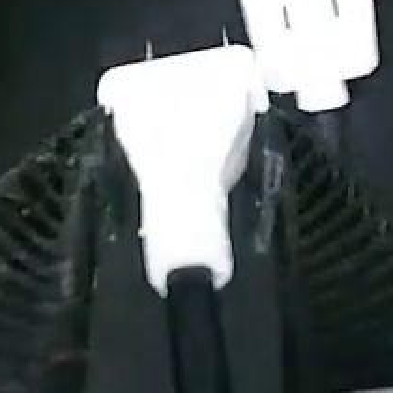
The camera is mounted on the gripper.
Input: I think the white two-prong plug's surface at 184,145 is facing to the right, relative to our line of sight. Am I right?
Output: no
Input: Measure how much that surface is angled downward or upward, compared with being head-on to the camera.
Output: up by 26°
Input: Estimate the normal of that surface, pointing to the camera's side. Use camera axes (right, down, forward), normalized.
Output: [-0.12, -0.38, -0.92]
